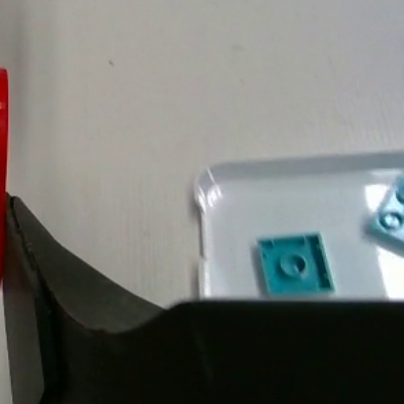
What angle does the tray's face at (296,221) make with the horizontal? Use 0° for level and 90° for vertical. 1°.
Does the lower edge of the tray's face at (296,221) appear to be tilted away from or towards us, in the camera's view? Towards.
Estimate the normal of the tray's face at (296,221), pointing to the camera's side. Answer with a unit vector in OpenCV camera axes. [-0.14, -0.23, -0.96]
